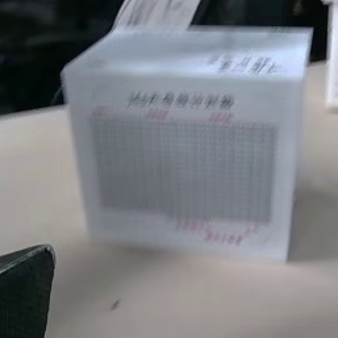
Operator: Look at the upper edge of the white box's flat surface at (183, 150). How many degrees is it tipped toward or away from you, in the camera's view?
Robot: 19 degrees toward me
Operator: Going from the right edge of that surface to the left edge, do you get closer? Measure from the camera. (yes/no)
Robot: No
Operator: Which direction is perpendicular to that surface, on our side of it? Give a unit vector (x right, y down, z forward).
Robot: (-0.34, 0.34, -0.88)
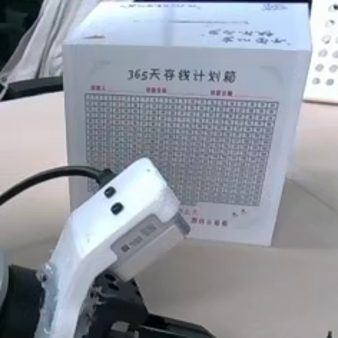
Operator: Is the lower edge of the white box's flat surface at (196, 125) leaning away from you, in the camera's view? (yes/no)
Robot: Yes
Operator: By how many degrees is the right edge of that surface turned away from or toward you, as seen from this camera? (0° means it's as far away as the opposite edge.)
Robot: 9 degrees toward me
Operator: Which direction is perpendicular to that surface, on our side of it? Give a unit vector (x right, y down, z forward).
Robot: (-0.20, 0.31, -0.93)
